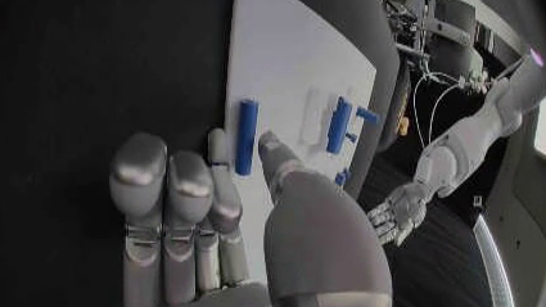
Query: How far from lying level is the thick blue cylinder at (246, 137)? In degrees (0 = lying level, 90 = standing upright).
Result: 1°.
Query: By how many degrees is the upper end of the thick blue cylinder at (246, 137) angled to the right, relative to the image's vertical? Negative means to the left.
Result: 6
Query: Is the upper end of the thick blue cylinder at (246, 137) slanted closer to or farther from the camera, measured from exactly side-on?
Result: Closer.
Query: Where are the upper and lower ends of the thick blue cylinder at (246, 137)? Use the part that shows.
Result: (250, 99) and (242, 175)
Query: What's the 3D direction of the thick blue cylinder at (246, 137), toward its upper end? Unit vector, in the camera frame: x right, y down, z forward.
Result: x=0.19, y=-0.91, z=-0.37
